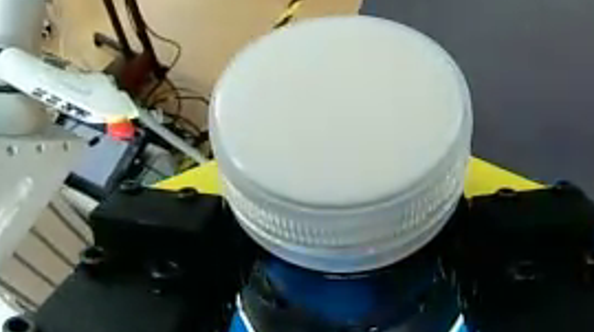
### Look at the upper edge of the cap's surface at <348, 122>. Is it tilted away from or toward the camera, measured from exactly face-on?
away from the camera

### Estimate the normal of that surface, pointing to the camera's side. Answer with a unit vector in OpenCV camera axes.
(-0.09, -0.40, -0.91)

